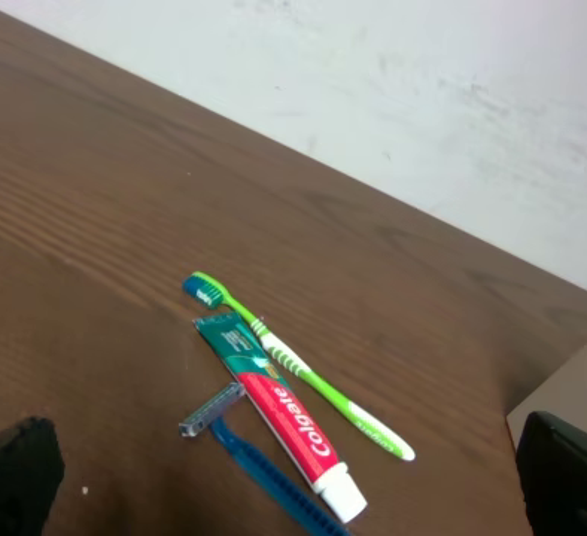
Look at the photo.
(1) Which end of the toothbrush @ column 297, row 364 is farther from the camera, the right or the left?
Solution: The left end.
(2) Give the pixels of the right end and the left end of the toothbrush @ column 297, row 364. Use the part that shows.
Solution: column 410, row 463 and column 192, row 272
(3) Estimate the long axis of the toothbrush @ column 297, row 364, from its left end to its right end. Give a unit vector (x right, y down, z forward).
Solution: [0.75, 0.60, -0.29]
